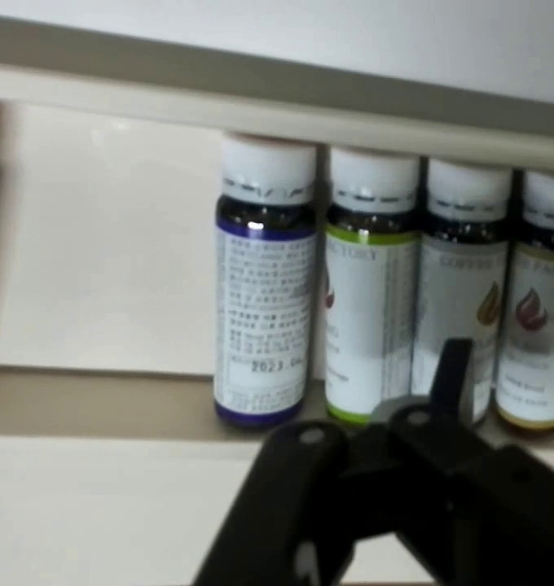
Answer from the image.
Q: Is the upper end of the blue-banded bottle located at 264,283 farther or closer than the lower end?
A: closer
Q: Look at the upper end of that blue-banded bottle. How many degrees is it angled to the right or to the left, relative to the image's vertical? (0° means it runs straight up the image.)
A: 3 degrees to the right
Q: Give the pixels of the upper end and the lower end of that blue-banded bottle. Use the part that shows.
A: 273,138 and 255,428
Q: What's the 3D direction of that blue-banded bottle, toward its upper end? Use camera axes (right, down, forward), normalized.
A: [0.06, -0.94, -0.33]
